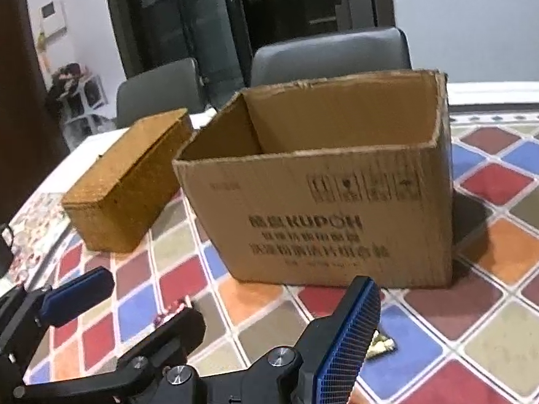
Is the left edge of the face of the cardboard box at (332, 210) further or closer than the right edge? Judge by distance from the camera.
Further.

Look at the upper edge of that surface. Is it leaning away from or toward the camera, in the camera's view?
Toward.

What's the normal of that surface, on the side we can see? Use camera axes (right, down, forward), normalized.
[-0.38, 0.65, -0.66]

